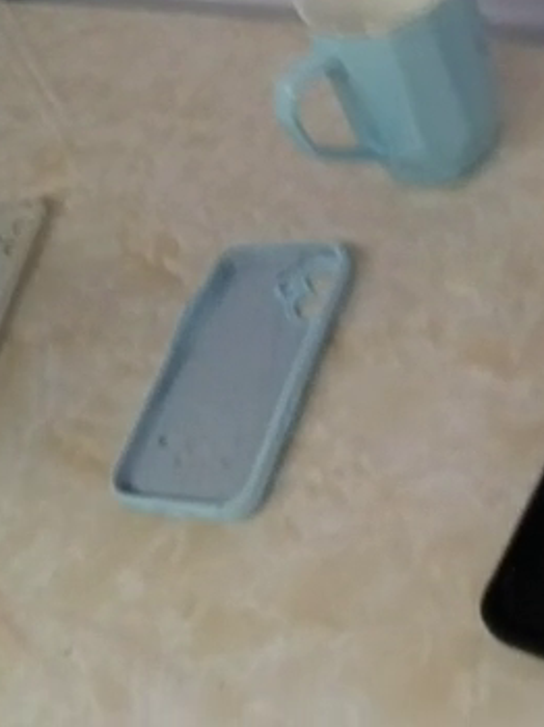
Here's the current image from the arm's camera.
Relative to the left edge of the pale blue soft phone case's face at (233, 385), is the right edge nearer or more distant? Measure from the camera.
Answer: nearer
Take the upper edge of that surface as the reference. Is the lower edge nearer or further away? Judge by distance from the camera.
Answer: nearer
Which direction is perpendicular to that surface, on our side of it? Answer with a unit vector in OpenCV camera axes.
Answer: (-0.39, -0.60, -0.70)
